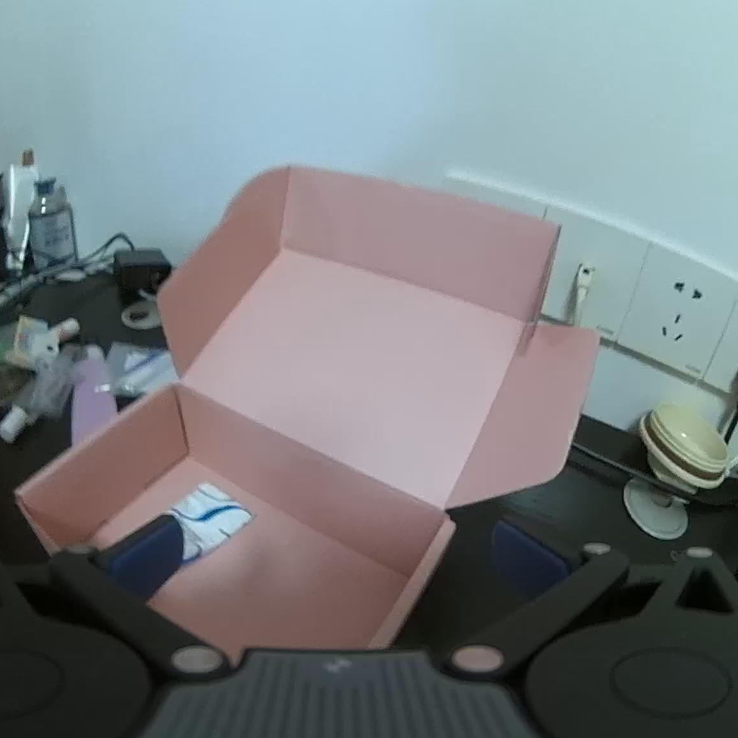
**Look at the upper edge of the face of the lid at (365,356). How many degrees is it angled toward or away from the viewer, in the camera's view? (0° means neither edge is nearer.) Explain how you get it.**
Normal (right, down, forward): x=-0.13, y=-0.49, z=-0.86
Result: away by 31°

